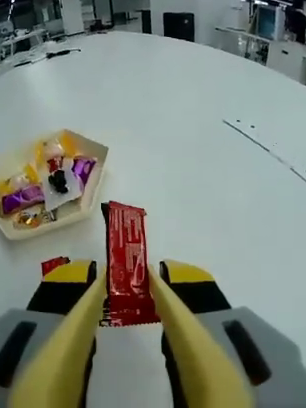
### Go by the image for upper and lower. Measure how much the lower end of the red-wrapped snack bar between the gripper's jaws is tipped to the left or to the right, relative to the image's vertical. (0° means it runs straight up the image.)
to the right by 4°

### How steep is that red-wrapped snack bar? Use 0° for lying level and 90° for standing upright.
6°

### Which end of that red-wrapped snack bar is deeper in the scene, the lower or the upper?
the upper end

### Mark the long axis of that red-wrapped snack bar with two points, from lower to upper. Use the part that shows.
column 131, row 325 and column 122, row 201

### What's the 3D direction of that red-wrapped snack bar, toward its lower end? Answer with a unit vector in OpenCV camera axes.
x=0.15, y=0.74, z=-0.65

